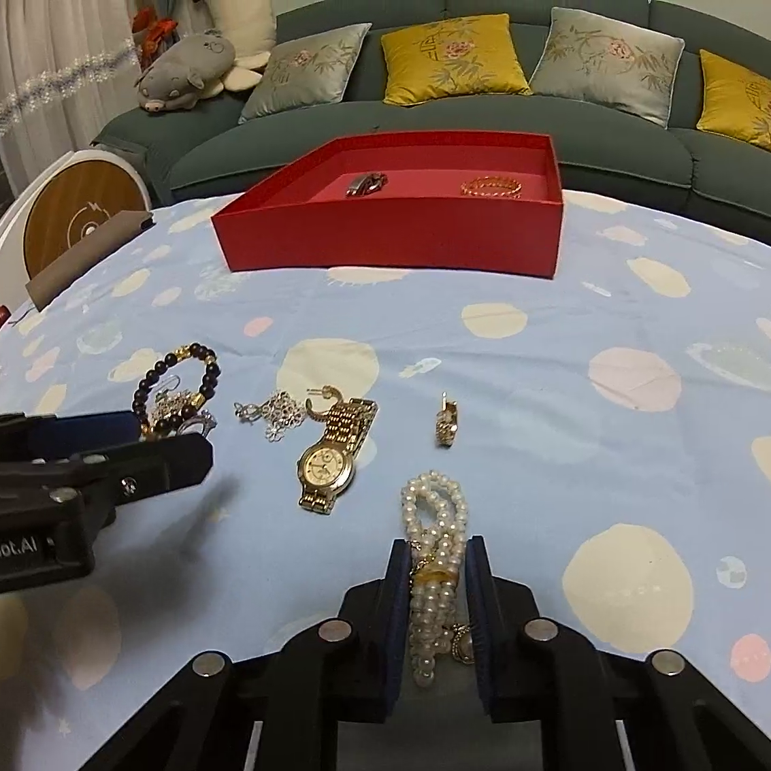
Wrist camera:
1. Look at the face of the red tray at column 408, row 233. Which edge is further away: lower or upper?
lower
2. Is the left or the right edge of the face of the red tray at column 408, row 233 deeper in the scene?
left
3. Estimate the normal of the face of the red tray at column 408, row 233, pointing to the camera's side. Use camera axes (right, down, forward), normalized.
x=-0.27, y=0.72, z=-0.64
